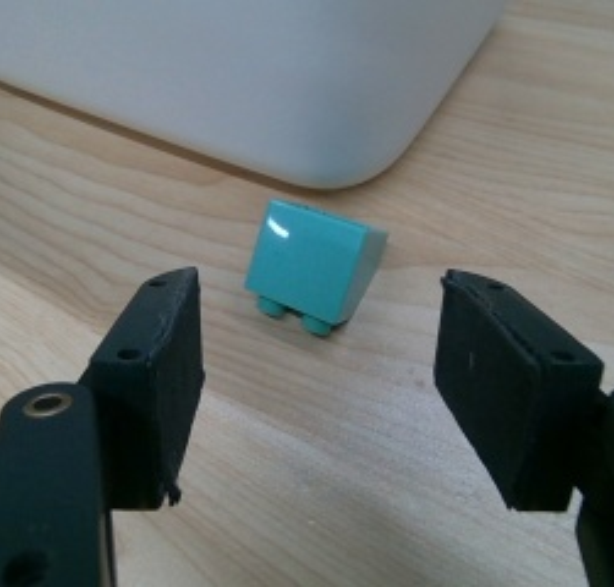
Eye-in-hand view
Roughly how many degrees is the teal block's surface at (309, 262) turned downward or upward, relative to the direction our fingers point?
upward by 13 deg
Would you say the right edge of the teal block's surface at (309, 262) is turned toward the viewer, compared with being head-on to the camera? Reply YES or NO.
YES
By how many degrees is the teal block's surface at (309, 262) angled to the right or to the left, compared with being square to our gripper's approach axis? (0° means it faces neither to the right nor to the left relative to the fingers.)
to the left by 24 deg
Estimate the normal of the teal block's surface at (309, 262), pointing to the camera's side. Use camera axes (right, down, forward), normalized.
(-0.34, 0.06, -0.94)
